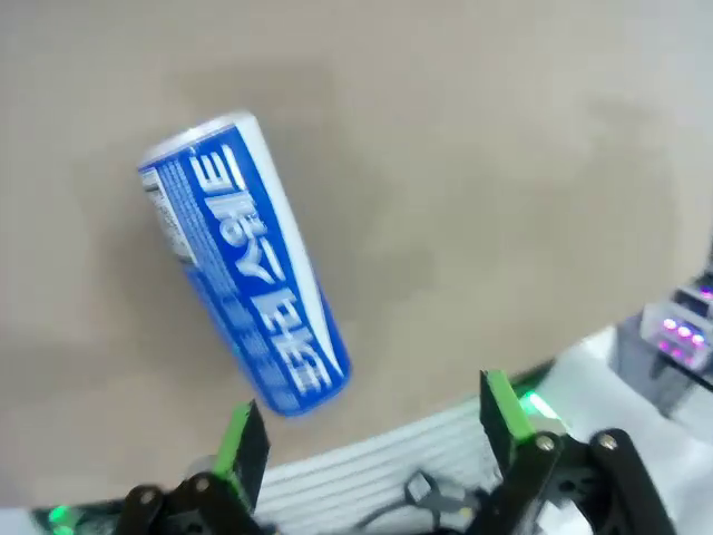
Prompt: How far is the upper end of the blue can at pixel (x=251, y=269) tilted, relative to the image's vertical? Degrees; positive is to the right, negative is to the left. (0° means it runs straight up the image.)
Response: -25

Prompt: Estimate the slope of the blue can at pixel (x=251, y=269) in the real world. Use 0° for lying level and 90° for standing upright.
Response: 1°.

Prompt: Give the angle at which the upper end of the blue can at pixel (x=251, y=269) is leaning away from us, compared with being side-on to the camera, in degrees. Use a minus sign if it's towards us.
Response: -21

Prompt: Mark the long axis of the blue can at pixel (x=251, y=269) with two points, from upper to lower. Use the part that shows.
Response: (x=189, y=129) and (x=320, y=404)

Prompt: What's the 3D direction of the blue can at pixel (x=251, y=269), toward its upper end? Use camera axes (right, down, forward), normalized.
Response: (-0.32, -0.86, -0.40)

